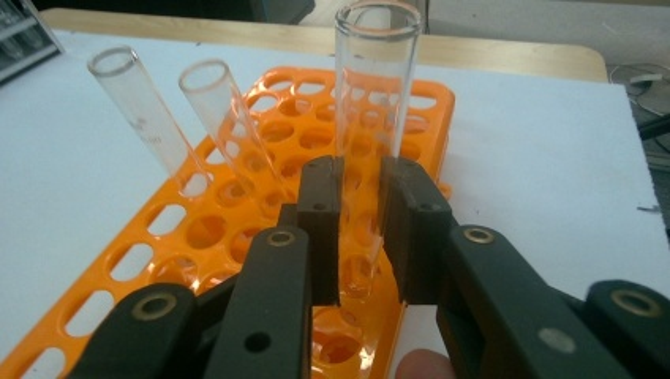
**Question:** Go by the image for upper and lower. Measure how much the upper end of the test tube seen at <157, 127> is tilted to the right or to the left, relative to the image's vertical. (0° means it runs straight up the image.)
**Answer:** Left by 35°

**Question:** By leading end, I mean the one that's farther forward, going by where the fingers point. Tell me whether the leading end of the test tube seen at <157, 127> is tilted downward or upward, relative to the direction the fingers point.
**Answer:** Down

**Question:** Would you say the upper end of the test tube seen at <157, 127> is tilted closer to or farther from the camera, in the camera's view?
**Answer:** Closer

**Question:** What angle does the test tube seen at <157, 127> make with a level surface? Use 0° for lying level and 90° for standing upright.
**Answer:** 85°

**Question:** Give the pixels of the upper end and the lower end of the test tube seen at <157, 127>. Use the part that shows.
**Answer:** <103, 50> and <202, 192>

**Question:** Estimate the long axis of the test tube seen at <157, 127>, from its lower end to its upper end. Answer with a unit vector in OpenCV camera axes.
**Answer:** [-0.08, -0.58, -0.81]

